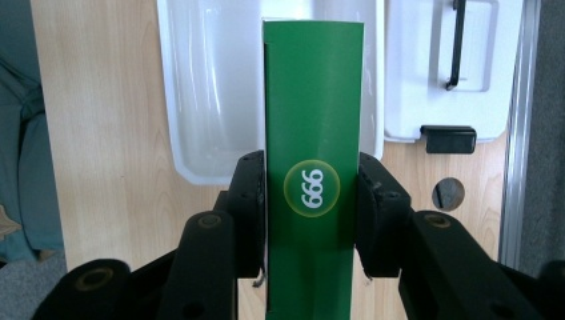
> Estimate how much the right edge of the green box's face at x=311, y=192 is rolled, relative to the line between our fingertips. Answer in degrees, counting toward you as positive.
1
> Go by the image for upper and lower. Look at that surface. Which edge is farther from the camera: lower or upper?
the lower edge
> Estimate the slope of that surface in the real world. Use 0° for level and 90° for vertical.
7 deg
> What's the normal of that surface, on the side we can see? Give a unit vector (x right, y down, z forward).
[-0.02, 0.15, -0.99]
